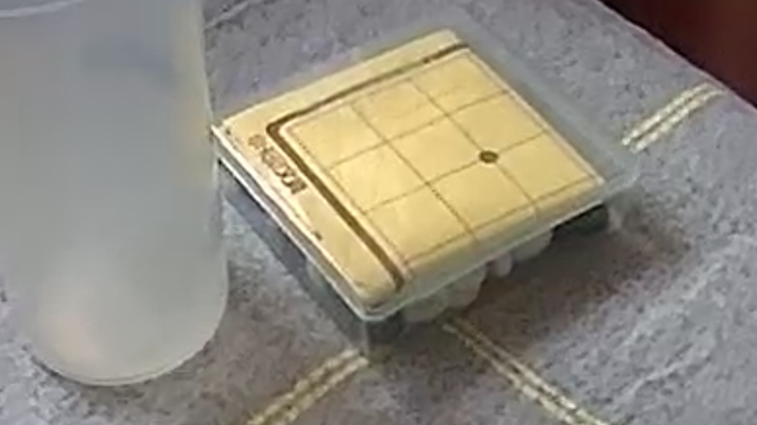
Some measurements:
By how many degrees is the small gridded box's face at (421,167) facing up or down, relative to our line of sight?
45° up.
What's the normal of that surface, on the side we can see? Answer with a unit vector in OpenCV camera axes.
(0.02, -0.68, -0.73)
